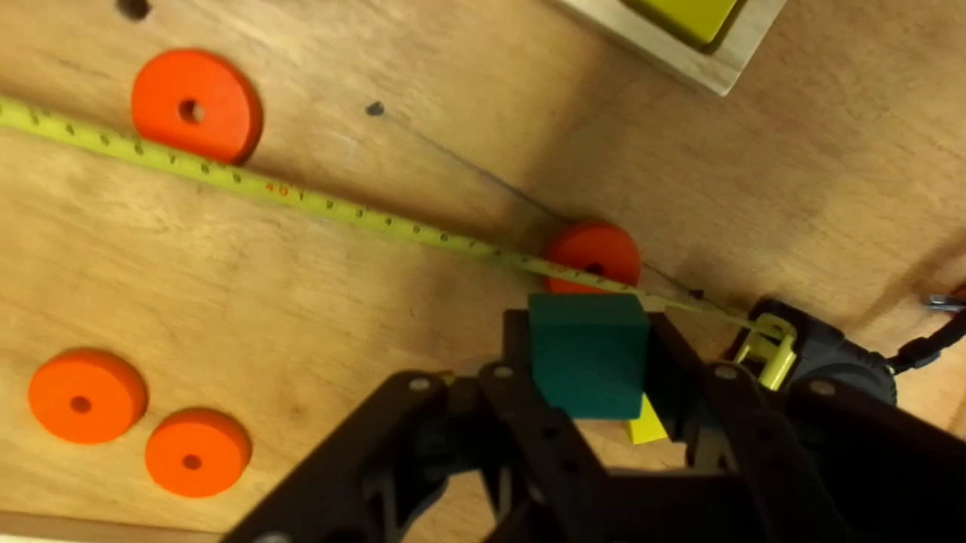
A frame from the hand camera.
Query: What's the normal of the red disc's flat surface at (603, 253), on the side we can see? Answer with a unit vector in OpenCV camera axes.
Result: [0.12, 0.32, -0.94]
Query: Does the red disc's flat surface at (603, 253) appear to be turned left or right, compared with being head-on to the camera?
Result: Right.
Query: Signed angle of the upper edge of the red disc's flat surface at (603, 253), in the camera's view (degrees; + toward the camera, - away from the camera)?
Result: 18
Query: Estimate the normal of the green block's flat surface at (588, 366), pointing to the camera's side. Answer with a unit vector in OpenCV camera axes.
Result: [0.02, 0.35, -0.94]
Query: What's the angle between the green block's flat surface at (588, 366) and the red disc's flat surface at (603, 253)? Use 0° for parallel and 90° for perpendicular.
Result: 6°.
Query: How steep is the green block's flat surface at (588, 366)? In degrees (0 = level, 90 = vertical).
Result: 5°.
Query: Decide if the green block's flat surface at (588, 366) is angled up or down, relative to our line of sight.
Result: Down.
